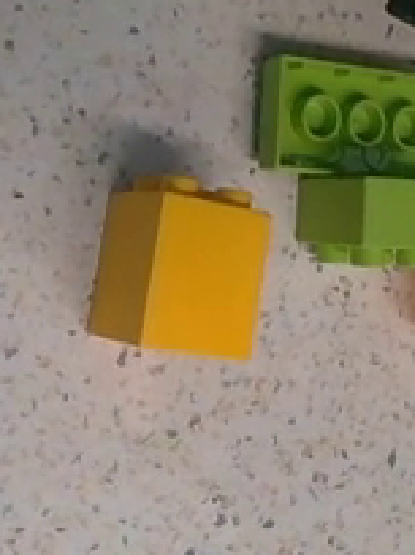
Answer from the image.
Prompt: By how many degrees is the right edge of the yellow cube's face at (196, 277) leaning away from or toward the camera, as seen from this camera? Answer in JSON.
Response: {"direction": "away", "degrees": 27}

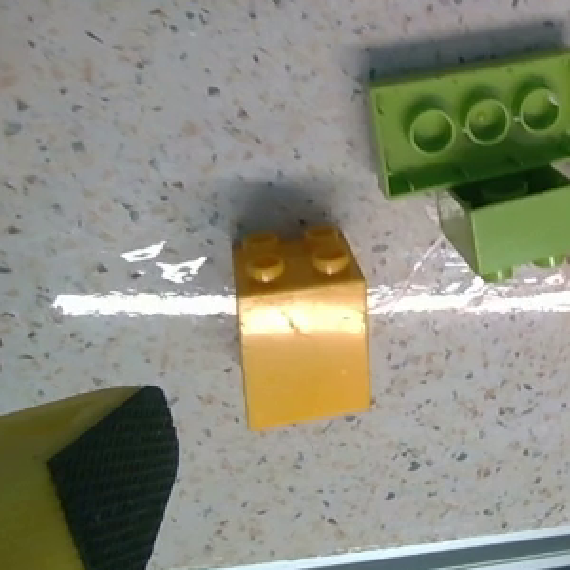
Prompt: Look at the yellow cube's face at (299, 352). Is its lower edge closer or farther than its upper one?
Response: Farther.

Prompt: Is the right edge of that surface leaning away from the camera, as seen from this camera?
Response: Yes.

